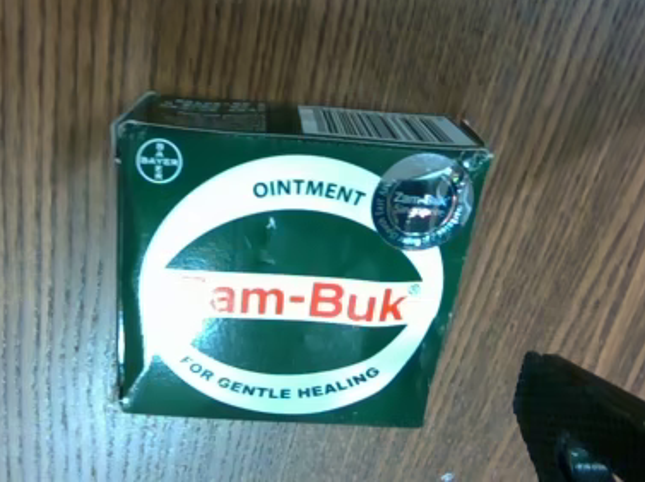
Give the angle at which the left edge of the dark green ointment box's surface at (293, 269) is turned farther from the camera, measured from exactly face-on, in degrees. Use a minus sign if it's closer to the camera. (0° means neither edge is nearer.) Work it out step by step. Normal (right, down, forward): x=0.12, y=0.44, z=-0.89
Result: -5
